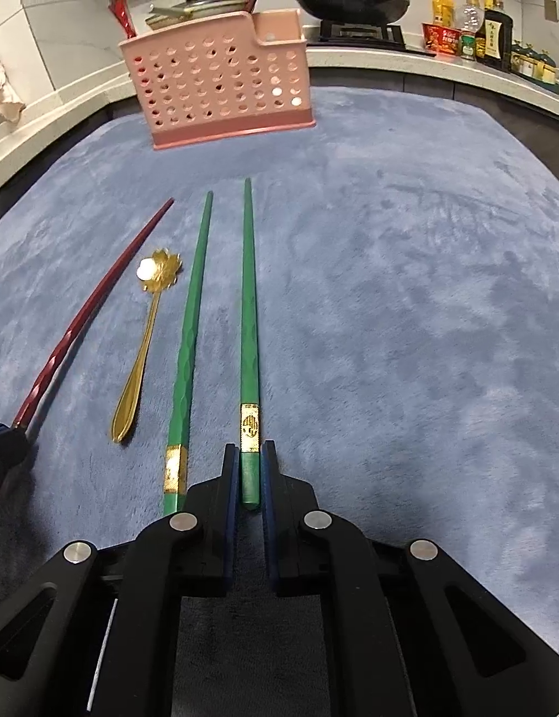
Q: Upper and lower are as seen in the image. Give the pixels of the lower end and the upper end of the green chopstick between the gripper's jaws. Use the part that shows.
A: (250, 509) and (247, 178)
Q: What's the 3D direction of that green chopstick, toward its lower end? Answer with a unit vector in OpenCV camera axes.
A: x=0.06, y=0.82, z=-0.57
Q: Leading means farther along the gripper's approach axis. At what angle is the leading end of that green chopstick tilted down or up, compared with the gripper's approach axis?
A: Up by 42°.
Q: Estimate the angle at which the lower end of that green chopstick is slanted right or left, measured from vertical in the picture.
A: Right by 1°.
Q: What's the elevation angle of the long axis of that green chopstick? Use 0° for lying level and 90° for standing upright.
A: 3°.
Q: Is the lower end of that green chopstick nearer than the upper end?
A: Yes.
